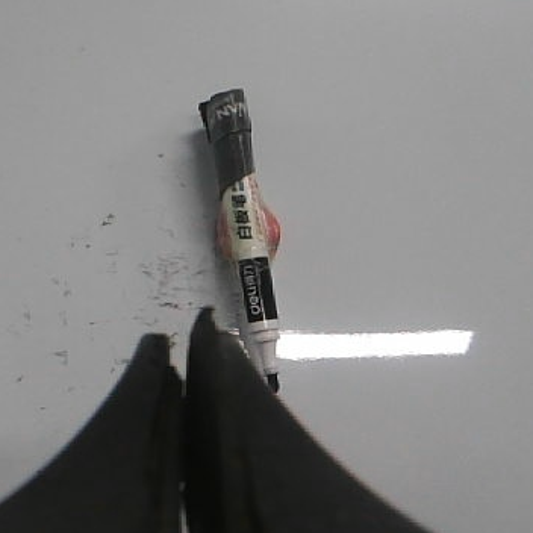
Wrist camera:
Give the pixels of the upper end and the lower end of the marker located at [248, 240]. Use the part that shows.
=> [223, 91] and [274, 391]
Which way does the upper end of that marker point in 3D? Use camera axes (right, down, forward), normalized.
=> (-0.16, -0.98, 0.08)
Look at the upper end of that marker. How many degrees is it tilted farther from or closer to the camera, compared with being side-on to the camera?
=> Farther by 7 degrees.
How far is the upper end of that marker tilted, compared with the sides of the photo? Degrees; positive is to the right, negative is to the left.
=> -10
